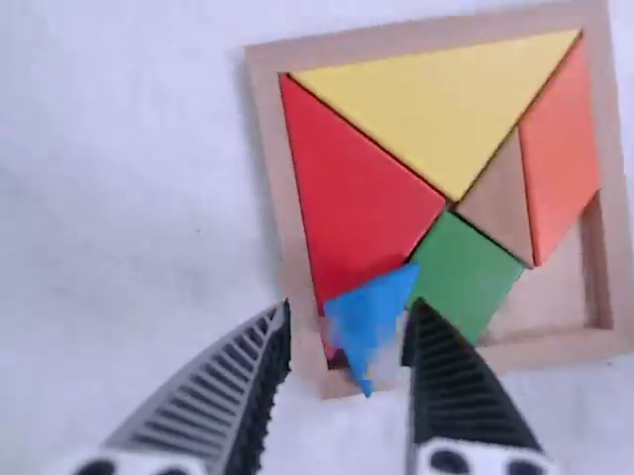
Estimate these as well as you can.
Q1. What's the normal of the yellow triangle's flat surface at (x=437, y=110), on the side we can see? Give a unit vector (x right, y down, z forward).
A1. (0.02, 0.06, -1.00)

